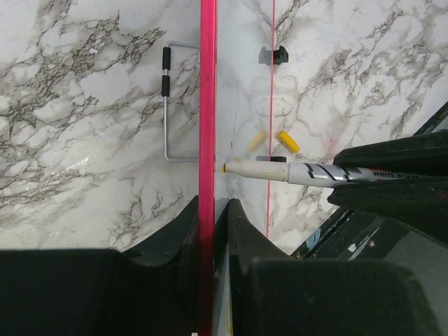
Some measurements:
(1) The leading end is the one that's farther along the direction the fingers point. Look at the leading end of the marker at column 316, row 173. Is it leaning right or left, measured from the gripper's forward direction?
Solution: Left.
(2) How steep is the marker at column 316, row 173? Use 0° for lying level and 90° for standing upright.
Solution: 42°.
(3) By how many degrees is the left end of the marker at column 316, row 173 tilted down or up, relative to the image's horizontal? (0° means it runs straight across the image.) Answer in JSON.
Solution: {"direction": "up", "degrees": 3}
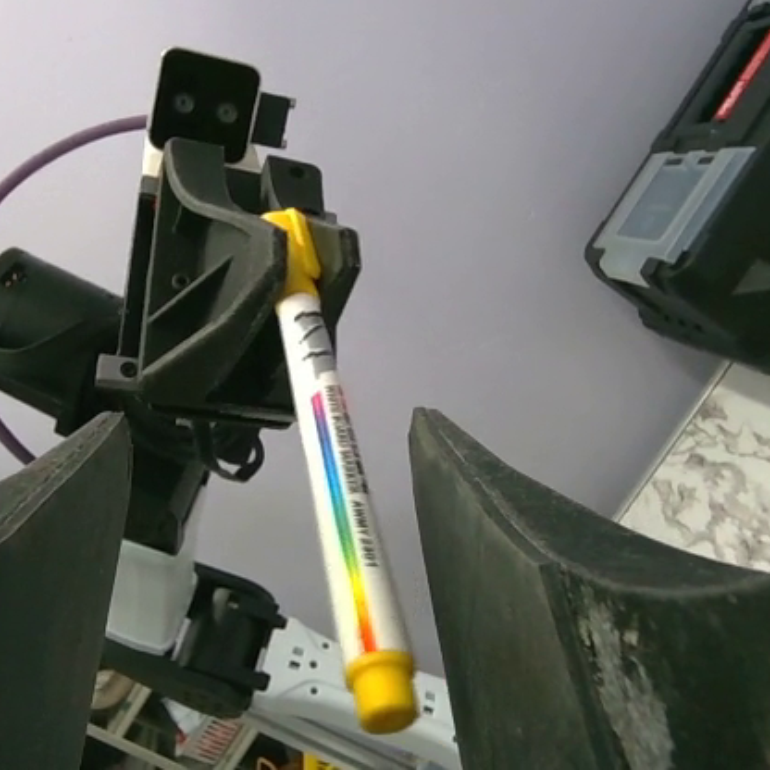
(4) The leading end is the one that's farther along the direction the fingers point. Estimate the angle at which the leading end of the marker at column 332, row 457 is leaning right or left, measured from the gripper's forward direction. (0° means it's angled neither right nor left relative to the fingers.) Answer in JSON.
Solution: {"direction": "left", "degrees": 7}
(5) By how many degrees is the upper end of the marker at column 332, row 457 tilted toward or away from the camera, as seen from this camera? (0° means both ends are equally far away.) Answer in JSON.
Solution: {"direction": "away", "degrees": 49}
